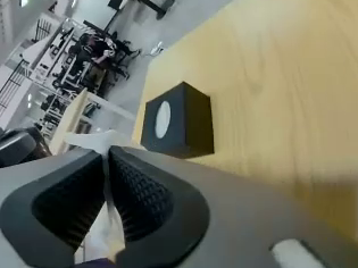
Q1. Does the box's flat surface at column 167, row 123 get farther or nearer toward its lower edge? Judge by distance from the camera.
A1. Nearer.

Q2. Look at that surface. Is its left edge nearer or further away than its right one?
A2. Further away.

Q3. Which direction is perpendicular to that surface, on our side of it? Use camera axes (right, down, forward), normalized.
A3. (-0.68, -0.30, -0.67)

